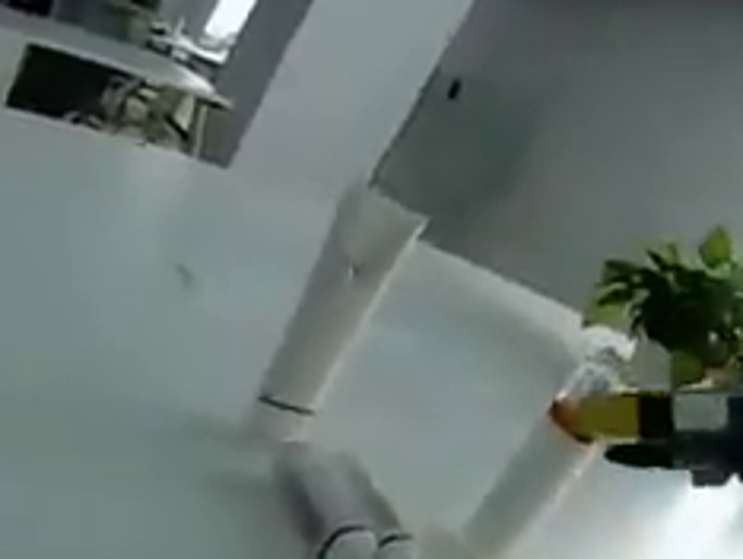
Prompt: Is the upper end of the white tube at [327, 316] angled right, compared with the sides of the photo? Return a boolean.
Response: true

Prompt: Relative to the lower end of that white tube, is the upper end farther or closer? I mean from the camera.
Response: closer

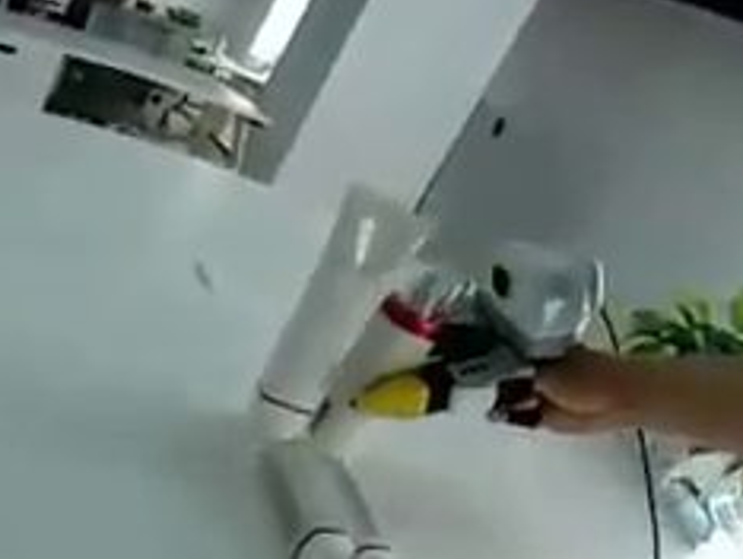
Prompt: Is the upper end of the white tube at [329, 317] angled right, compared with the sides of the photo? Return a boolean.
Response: true

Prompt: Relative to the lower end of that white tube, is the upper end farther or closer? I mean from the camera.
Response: closer

